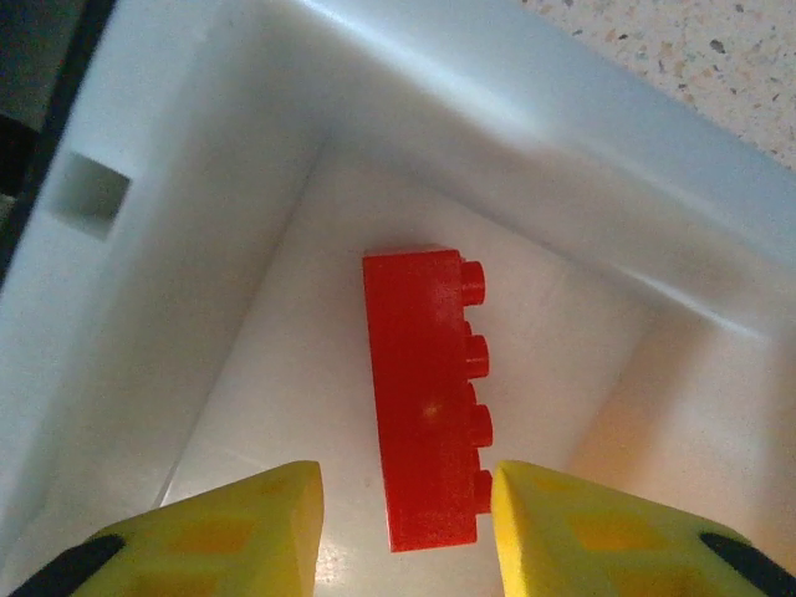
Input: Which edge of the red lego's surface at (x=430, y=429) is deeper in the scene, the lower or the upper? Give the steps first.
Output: Normal (right, down, forward): (0.03, 0.15, -0.99)
Result: lower
